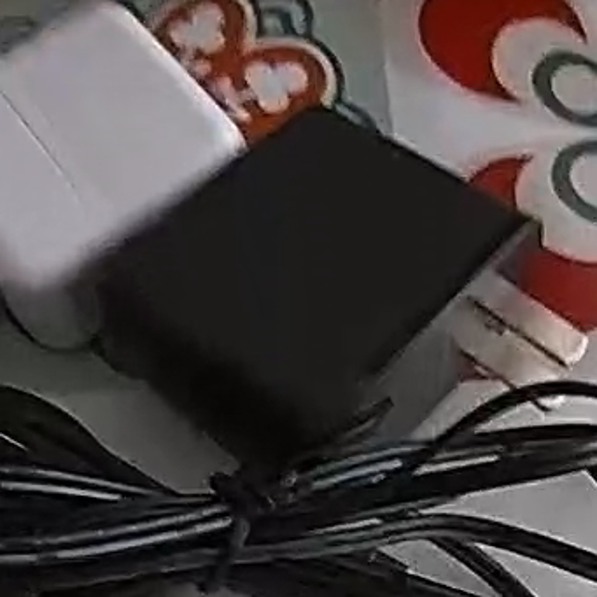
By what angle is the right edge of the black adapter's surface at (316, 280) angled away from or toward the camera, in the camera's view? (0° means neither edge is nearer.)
Toward the camera by 3°.
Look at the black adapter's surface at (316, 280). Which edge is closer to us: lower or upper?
The lower edge.
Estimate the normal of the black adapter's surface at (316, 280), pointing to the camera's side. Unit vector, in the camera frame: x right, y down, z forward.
(-0.06, -0.60, -0.80)
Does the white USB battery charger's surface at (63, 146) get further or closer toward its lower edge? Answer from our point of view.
Closer.
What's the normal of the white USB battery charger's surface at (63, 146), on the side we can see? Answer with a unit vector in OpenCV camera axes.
(-0.01, -0.44, -0.90)
